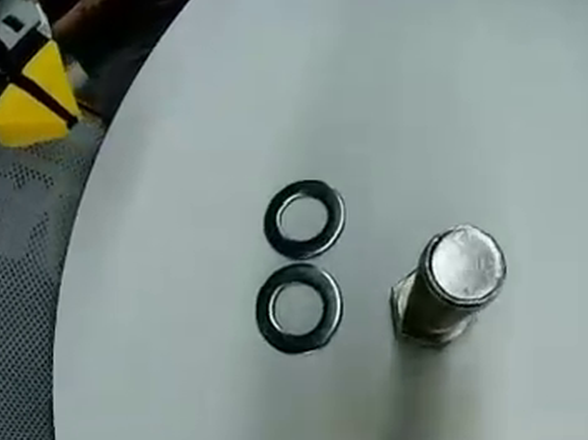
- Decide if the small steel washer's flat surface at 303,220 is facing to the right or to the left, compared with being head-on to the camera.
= Left.
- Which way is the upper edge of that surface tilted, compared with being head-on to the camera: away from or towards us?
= Away.
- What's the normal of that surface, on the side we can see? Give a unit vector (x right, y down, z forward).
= [-0.26, -0.39, -0.88]
